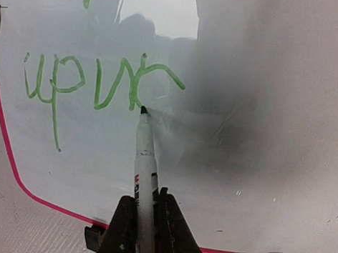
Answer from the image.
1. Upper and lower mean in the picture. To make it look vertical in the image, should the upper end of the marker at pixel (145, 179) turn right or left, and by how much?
turn it 2 degrees right
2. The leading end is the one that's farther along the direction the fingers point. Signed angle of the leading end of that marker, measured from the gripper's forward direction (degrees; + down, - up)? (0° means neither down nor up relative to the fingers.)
-3
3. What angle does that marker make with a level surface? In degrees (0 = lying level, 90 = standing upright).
28 degrees
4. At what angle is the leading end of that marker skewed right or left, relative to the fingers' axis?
1 degree left
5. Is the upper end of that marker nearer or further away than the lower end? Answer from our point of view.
further away
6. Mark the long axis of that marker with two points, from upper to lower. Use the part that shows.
(143, 106) and (148, 252)
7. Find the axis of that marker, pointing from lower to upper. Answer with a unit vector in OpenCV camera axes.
[-0.10, -0.64, 0.76]
